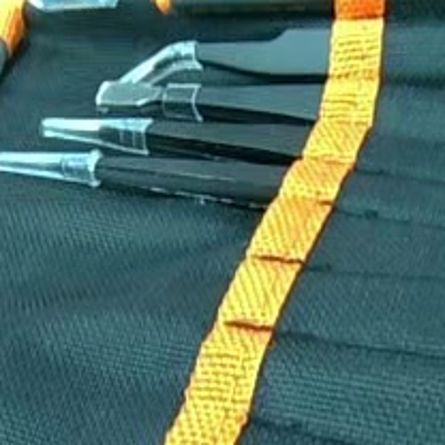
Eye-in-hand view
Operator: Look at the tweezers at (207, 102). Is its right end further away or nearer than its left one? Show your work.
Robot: Ends: right (319, 106); left (97, 98)
Axis, left to right (right, down, forward): x=0.94, y=0.10, z=-0.32
Result: nearer
